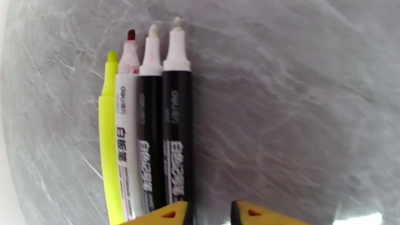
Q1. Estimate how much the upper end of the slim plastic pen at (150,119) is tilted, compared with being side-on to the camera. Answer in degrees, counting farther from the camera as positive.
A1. -5

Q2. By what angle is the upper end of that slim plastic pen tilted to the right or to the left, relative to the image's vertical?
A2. 0 deg

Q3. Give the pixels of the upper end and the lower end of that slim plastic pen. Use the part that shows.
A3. (153,24) and (154,212)

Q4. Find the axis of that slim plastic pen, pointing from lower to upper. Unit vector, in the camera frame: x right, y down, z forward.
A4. x=0.01, y=-1.00, z=-0.04

